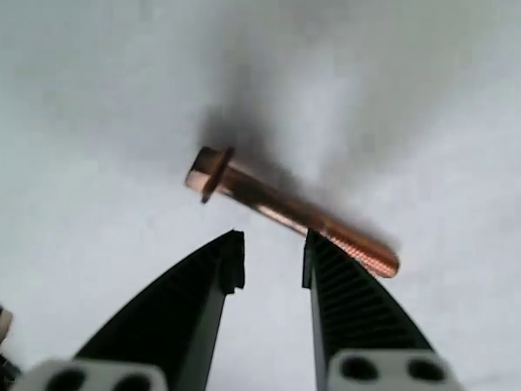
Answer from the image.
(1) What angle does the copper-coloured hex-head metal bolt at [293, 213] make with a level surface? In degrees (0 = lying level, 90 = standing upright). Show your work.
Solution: Ends: right [399, 266]; left [193, 163]
Axis, left to right (right, down, forward): (0.90, 0.45, 0.01)
Up: (-0.24, 0.50, -0.83)
Result: 0°.
